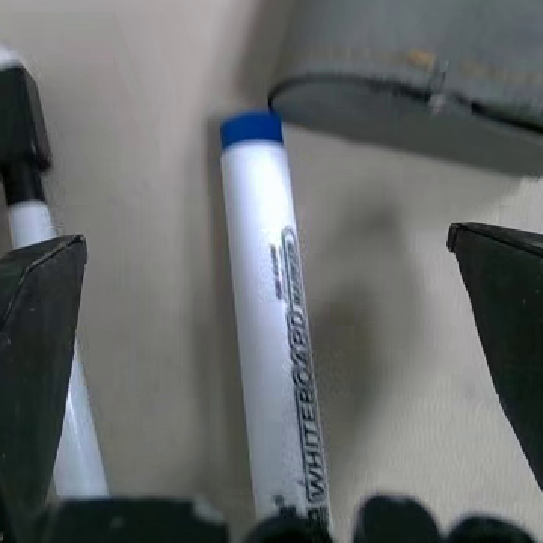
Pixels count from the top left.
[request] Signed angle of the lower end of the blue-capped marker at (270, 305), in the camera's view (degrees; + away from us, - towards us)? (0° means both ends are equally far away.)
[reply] -7
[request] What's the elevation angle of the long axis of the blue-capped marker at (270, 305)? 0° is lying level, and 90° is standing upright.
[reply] 2 degrees
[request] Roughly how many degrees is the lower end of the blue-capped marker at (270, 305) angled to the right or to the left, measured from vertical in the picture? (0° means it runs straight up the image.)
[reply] right by 6 degrees
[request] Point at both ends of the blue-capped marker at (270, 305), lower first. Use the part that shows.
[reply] (294, 521) and (249, 115)
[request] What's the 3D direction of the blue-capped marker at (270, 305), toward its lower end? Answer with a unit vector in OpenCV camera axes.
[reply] x=0.10, y=0.98, z=-0.16
